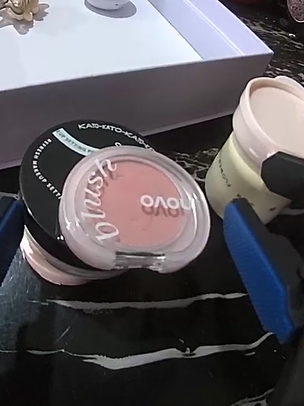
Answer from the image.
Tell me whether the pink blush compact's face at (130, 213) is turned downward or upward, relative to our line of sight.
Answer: Upward
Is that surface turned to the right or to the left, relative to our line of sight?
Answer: To the right
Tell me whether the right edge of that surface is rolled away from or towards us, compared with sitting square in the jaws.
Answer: Away from us
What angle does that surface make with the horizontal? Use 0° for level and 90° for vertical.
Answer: 6 deg
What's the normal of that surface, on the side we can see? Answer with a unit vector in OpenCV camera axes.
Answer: x=0.35, y=-0.43, z=-0.83
